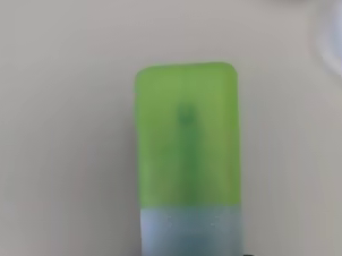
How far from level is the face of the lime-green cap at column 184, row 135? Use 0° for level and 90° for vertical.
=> 5 degrees.
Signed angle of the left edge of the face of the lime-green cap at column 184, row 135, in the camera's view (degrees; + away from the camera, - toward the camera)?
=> 3
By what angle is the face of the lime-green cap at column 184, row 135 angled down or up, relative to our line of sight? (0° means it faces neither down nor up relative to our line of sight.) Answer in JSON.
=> {"direction": "up", "degrees": 12}
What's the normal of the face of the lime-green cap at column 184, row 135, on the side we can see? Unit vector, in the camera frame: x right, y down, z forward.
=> x=-0.07, y=-0.23, z=-0.97
